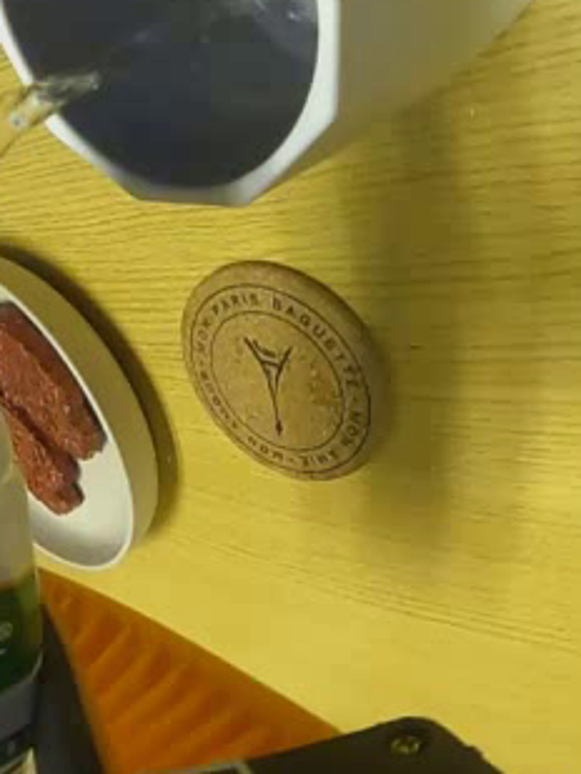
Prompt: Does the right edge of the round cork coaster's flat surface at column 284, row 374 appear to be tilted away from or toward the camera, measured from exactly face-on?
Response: toward

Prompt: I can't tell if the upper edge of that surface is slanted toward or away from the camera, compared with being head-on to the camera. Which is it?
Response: toward

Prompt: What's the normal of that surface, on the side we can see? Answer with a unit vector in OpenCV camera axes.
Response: (-0.58, 0.49, -0.65)

